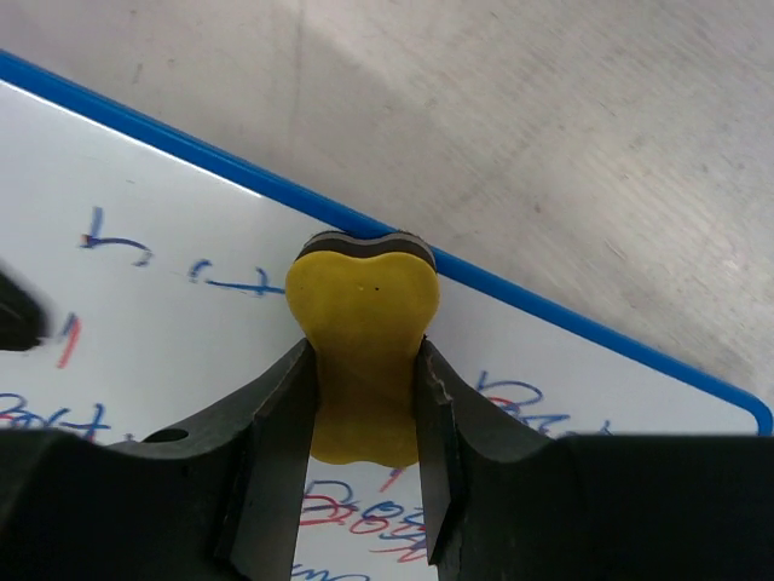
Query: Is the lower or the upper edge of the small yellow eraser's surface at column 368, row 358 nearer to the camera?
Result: the upper edge
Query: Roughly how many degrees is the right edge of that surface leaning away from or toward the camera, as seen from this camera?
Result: toward the camera by 3 deg
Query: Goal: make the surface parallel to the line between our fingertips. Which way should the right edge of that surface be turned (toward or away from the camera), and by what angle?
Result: 0 deg
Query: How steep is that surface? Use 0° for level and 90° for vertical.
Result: 24 deg
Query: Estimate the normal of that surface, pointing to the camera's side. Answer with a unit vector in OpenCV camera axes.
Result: [-0.01, 0.47, -0.88]
